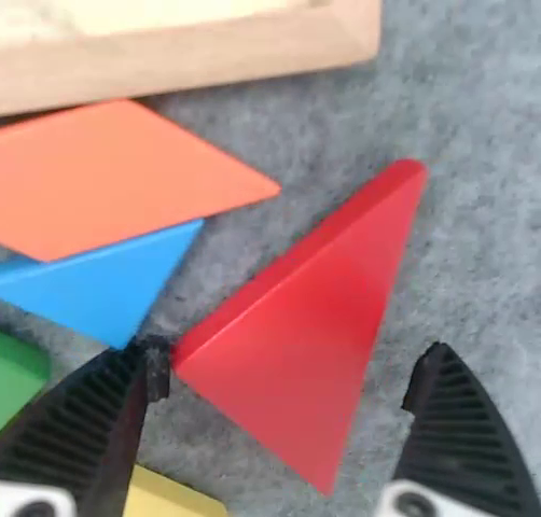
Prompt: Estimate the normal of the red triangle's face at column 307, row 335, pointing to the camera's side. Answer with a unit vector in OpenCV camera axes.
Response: x=0.30, y=0.45, z=-0.84

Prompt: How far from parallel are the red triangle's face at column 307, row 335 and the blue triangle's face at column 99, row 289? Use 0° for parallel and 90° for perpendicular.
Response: 1°

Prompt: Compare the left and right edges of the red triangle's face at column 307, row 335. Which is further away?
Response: the right edge

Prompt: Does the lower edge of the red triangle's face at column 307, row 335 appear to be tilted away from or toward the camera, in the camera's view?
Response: away from the camera

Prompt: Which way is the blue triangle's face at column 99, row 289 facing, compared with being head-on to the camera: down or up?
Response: down

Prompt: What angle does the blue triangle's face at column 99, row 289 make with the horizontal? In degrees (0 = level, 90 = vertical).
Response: 4°

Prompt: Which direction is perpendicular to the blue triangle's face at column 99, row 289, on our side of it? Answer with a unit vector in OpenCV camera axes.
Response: x=0.30, y=0.46, z=-0.84

